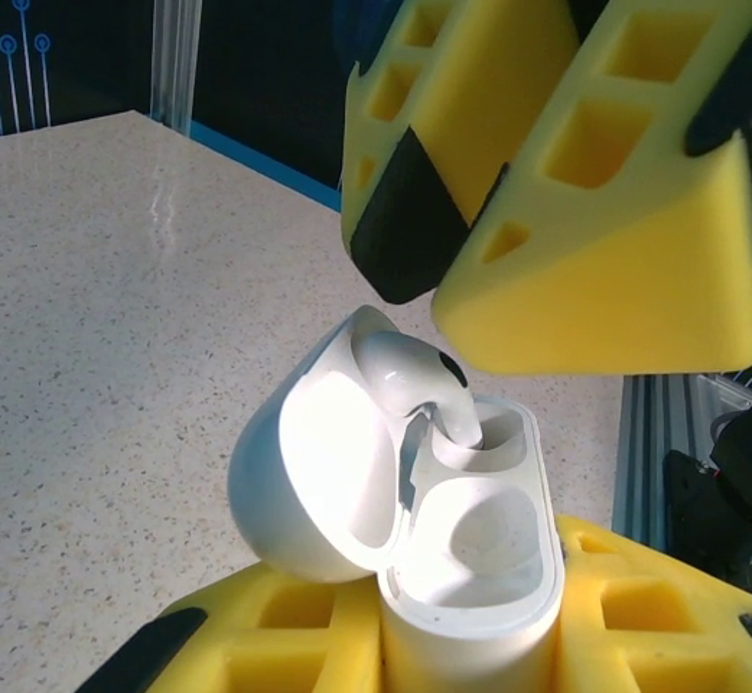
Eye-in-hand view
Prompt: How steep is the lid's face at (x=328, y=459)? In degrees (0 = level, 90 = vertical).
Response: 37 deg

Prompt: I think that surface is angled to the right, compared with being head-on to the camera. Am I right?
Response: yep

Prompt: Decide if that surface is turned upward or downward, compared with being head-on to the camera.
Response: up

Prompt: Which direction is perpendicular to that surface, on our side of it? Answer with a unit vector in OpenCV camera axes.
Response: (0.78, -0.41, -0.48)

